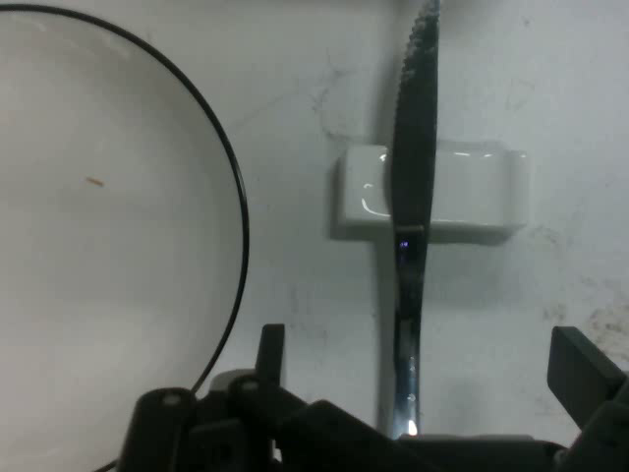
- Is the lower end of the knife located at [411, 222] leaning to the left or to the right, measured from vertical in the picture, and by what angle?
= left by 2 degrees
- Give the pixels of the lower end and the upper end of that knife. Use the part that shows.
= [405, 439] and [420, 0]
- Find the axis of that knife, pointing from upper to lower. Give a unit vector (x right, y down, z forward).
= [-0.03, 1.00, 0.01]
